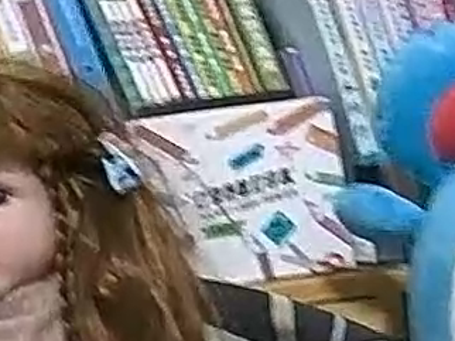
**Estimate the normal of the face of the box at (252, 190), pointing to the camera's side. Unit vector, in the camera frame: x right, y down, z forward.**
(0.26, -0.02, -0.97)

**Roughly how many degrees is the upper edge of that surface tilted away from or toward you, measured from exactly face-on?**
0 deg.

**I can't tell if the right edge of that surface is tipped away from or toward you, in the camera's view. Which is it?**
Away.

